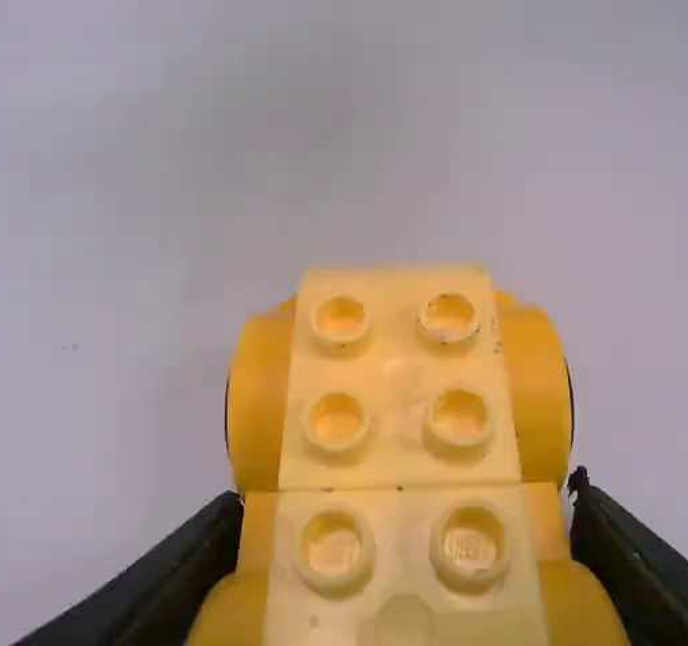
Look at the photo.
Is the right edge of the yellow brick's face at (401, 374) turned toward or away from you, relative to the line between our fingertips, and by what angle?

Away from me by 3 degrees

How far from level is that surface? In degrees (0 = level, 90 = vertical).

7 degrees

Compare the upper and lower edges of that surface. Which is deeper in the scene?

The upper edge

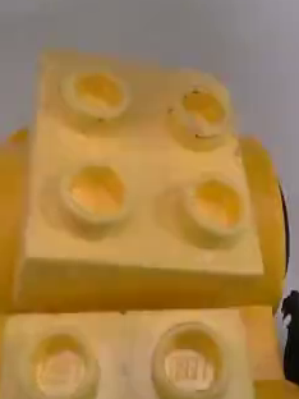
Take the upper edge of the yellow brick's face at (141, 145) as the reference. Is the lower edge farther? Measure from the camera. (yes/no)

No

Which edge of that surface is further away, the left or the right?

The right edge

